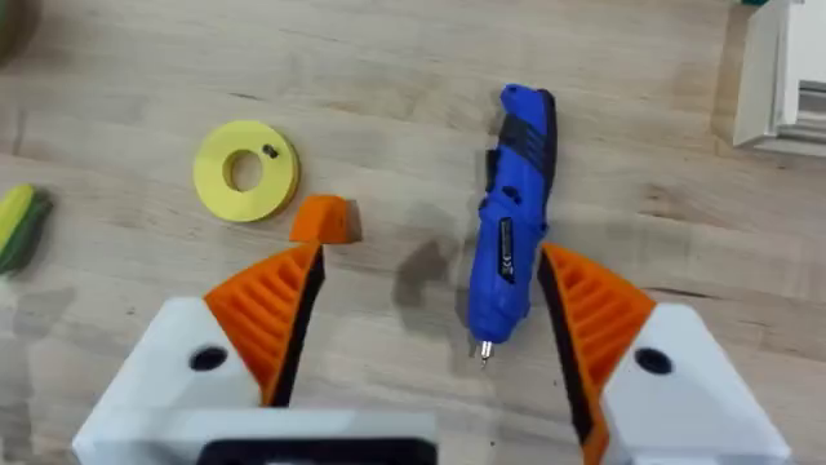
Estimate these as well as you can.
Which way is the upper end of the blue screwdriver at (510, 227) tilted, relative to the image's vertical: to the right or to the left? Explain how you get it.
Ends: upper (537, 86); lower (485, 366)
Result: right
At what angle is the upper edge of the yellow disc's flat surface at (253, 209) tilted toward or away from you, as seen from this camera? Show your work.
Normal (right, down, forward): x=-0.11, y=-0.05, z=-0.99
Result: away by 6 degrees
